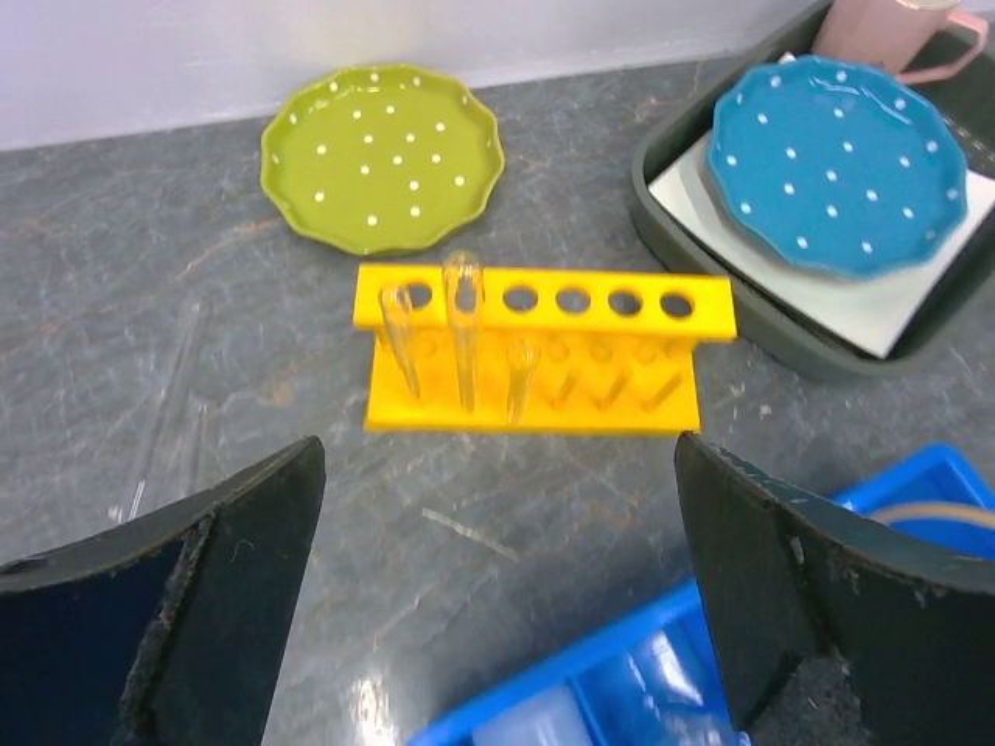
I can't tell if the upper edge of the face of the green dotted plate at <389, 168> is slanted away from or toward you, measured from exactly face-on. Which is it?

Away

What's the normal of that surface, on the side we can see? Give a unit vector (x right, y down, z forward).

[0.04, -0.38, -0.93]

